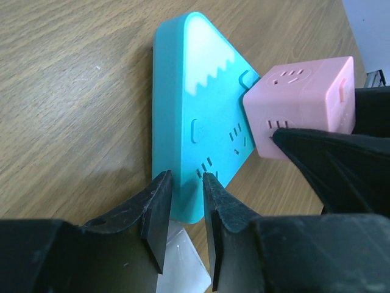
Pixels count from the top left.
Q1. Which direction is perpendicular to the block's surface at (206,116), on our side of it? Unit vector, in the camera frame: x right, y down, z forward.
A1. [0.71, 0.09, -0.70]

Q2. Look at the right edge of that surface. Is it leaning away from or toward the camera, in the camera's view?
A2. away from the camera

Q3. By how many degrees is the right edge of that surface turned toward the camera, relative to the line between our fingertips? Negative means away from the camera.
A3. -46

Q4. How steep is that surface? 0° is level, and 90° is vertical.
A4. 12 degrees

